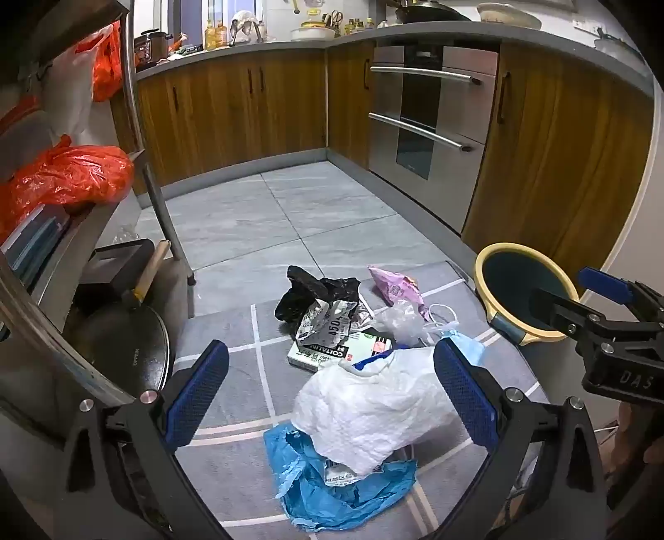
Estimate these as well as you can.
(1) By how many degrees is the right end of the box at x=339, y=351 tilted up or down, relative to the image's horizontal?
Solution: Up by 11°.
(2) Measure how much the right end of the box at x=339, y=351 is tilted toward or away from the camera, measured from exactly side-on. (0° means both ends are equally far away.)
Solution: Away by 8°.
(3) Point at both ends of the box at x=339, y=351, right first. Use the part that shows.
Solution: x=390, y=340 and x=288, y=360
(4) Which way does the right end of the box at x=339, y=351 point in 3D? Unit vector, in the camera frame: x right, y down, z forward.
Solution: x=0.98, y=-0.15, z=0.16
